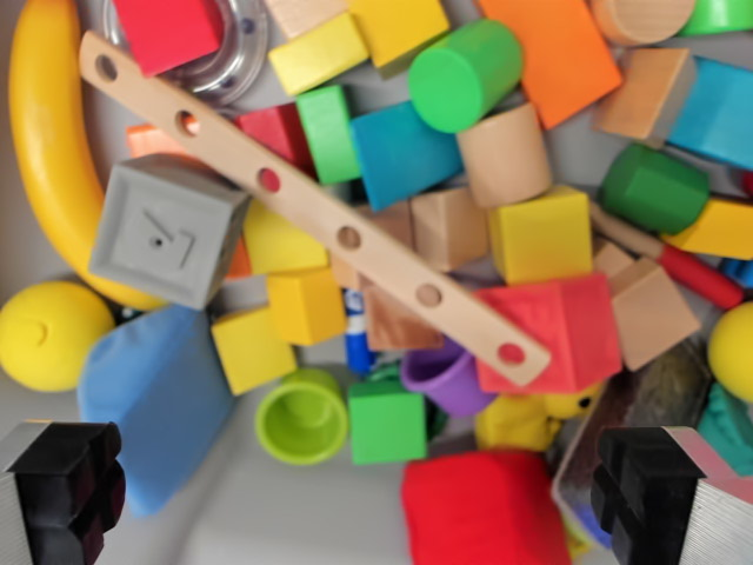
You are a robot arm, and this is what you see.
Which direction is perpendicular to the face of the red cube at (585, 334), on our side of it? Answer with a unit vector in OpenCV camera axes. x=0.71, y=-0.11, z=-0.69
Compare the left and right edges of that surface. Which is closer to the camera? The left edge.
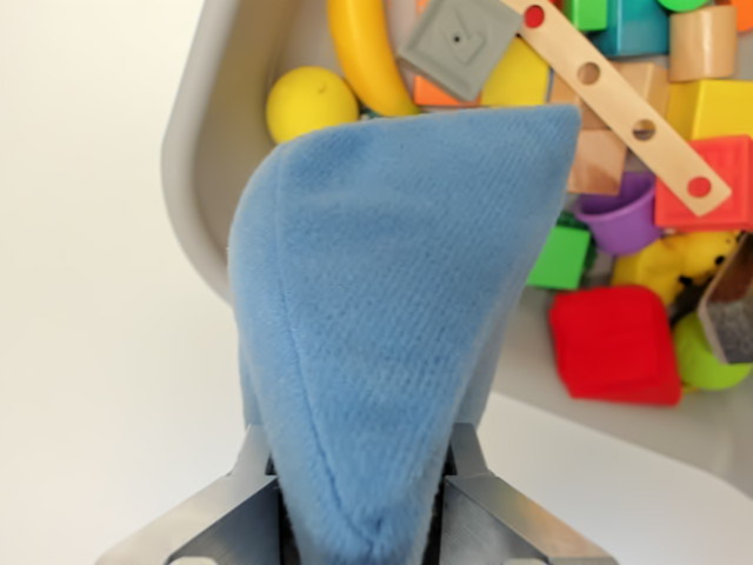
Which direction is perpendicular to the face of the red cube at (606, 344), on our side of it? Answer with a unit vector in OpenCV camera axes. x=-0.43, y=-0.31, z=-0.85
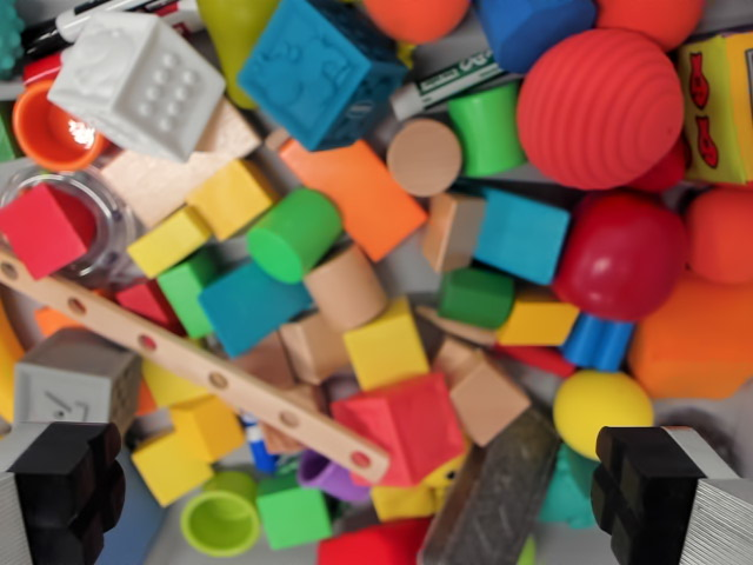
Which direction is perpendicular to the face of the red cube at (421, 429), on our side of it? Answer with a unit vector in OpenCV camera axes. x=0.67, y=-0.21, z=-0.72
